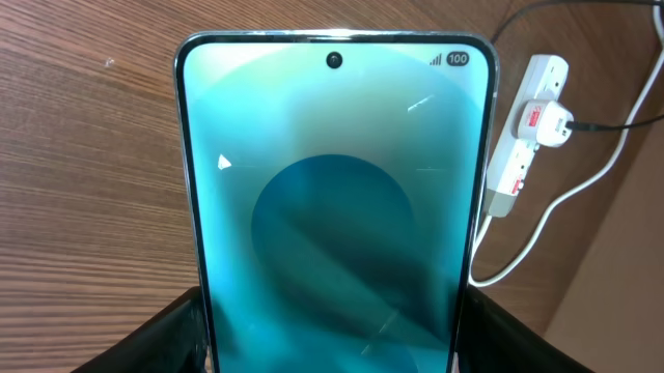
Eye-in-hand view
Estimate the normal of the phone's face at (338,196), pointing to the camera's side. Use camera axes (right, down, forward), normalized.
[-0.05, 0.31, -0.95]
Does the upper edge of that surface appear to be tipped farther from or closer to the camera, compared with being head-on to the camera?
Closer
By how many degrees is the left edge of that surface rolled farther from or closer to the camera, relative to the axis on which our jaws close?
3 degrees farther
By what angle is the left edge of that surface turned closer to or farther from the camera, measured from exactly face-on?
2 degrees farther
